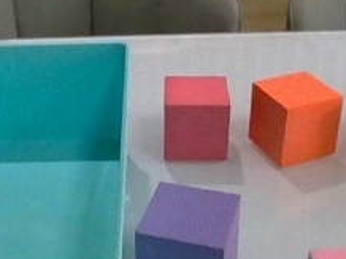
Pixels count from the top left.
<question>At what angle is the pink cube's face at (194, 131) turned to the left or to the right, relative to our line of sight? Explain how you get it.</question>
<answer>Normal (right, down, forward): (0.01, 0.52, -0.85)
Result: 3 degrees right</answer>
